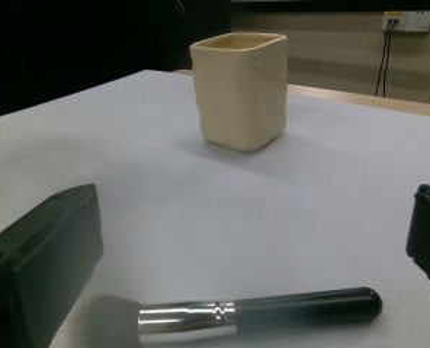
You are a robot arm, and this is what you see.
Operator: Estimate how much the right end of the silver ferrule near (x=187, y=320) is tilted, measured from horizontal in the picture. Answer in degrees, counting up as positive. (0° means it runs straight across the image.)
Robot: 3
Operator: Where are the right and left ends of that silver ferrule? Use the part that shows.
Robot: (x=235, y=318) and (x=138, y=323)
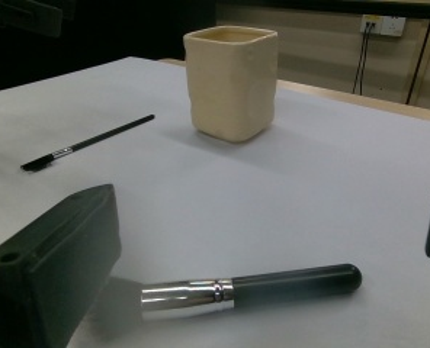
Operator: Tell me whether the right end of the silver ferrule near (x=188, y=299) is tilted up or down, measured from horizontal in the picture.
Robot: Up
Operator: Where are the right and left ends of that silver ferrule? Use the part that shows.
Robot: (x=232, y=292) and (x=141, y=305)
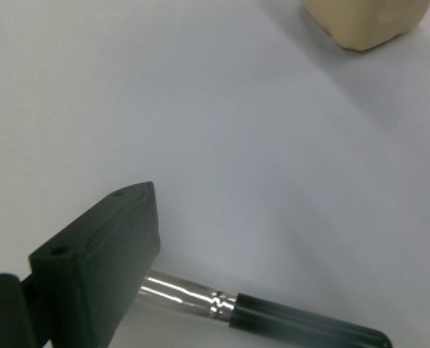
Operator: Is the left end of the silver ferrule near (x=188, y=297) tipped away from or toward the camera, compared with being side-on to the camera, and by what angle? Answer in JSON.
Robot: {"direction": "away", "degrees": 11}
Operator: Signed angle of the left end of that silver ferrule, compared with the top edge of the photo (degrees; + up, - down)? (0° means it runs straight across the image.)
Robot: 17
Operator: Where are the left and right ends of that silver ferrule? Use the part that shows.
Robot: (x=142, y=283) and (x=232, y=310)
